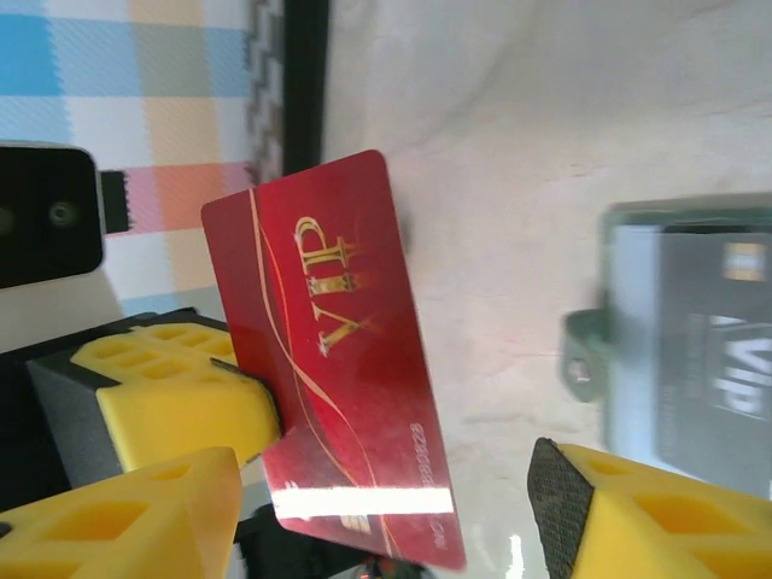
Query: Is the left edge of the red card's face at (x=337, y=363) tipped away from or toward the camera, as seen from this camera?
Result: Away
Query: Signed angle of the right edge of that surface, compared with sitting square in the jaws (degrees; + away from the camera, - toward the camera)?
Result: -33
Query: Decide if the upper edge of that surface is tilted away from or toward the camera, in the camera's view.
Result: Toward
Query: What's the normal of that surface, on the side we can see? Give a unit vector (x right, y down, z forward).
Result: (-0.54, 0.23, -0.81)
